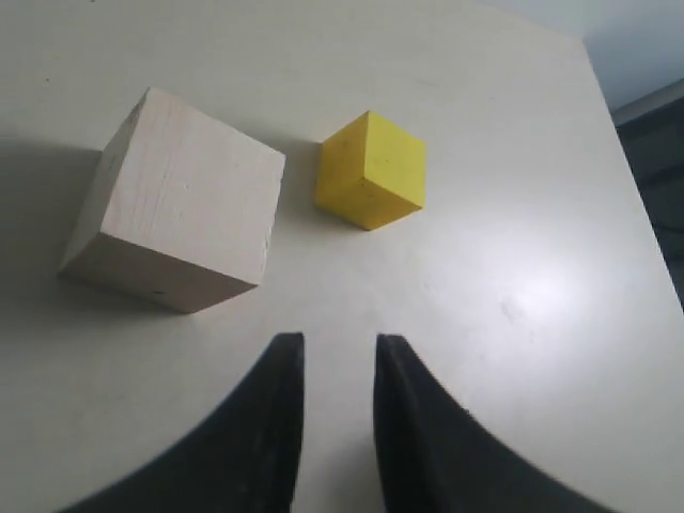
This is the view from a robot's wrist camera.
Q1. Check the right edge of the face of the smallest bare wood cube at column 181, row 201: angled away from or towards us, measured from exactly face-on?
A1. away from us

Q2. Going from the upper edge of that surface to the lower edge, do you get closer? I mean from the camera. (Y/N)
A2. Y

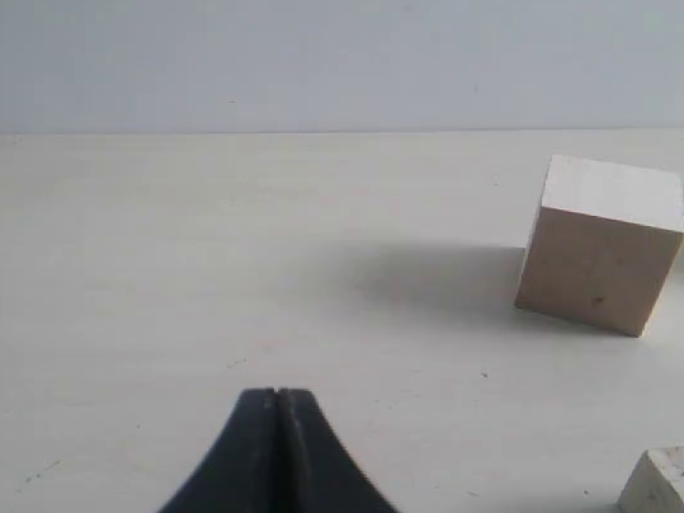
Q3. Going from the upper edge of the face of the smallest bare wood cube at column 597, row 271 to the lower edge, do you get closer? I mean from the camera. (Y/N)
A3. N

